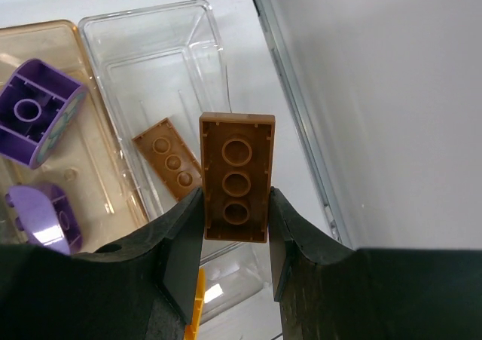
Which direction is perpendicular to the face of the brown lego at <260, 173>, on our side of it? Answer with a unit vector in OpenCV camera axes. [-0.08, 0.49, -0.87]
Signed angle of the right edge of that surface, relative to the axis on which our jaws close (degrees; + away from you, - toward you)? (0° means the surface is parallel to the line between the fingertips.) -3
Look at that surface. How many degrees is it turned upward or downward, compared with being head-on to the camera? 30° down
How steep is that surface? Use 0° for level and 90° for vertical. 38°
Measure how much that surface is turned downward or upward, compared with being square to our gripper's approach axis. 23° up
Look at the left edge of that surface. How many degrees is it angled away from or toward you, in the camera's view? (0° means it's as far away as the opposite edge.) 2° away
